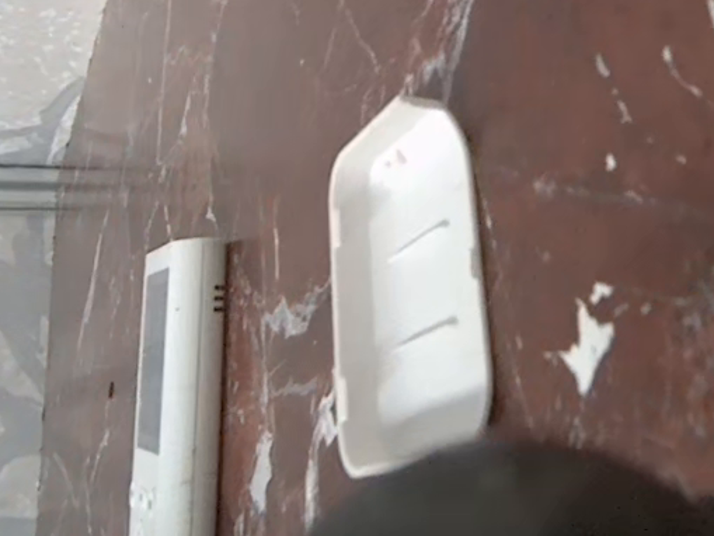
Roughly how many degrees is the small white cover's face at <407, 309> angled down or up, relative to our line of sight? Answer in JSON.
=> {"direction": "down", "degrees": 6}
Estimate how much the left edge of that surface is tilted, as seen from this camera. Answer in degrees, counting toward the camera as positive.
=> -50
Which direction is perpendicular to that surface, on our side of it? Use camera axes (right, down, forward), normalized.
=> x=-0.80, y=0.03, z=-0.60
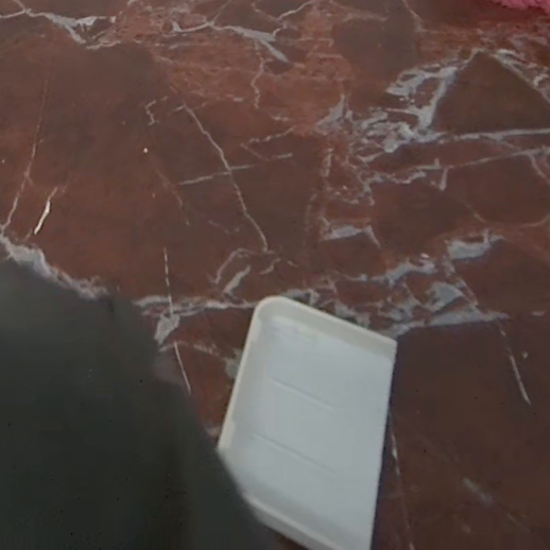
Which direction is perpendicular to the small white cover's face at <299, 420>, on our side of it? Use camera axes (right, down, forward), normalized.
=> x=0.23, y=-0.38, z=-0.89
